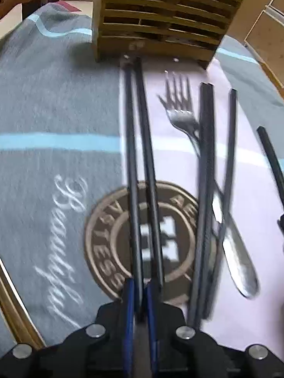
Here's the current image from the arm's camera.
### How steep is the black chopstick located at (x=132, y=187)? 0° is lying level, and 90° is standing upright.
1 degree.

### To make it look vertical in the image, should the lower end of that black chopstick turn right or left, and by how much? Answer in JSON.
{"turn": "left", "degrees": 3}

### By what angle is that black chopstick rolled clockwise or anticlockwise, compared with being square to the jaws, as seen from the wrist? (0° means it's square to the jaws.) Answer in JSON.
{"direction": "anticlockwise", "degrees": 4}

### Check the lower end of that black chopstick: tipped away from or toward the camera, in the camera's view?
Toward.

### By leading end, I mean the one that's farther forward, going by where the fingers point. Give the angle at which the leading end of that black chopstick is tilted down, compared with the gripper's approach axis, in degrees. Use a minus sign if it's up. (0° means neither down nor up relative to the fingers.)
-52

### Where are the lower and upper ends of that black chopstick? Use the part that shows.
(x=139, y=313) and (x=126, y=61)

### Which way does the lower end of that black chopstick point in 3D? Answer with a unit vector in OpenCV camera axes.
x=0.06, y=0.85, z=-0.53

